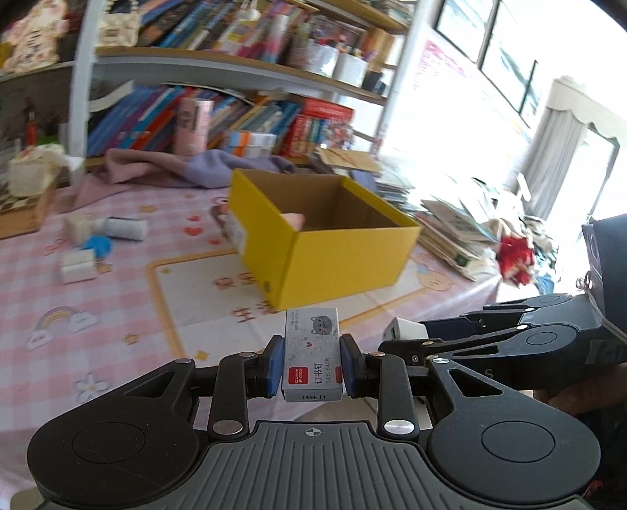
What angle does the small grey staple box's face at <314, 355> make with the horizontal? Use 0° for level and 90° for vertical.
21 degrees

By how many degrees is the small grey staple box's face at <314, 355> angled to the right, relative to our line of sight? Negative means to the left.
-1

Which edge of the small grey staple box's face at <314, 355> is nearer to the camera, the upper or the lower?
the lower edge

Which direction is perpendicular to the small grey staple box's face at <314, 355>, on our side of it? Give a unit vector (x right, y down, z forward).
(-0.02, -0.72, -0.69)

